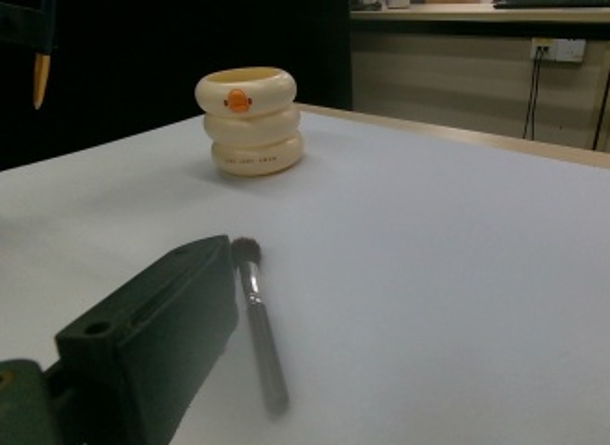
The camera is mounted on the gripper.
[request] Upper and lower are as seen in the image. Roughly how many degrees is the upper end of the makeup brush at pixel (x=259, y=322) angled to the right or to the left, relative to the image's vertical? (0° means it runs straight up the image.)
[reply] to the left by 12 degrees
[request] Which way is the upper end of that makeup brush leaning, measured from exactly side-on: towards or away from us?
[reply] away from us
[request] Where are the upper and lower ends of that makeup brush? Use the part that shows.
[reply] (x=242, y=237) and (x=278, y=413)
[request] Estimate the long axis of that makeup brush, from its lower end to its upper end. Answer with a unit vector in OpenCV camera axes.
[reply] [-0.23, -0.54, 0.81]
